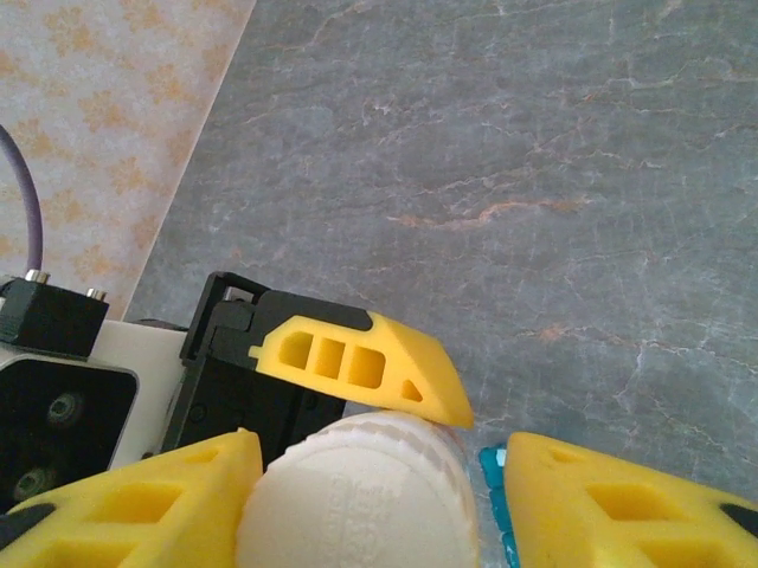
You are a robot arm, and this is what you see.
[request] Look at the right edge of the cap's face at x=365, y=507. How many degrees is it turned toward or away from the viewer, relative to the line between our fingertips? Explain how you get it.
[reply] Normal (right, down, forward): x=-0.06, y=-0.39, z=-0.92
Line between the fingertips: x=1.00, y=0.00, z=-0.01
Result: Toward by 3°.
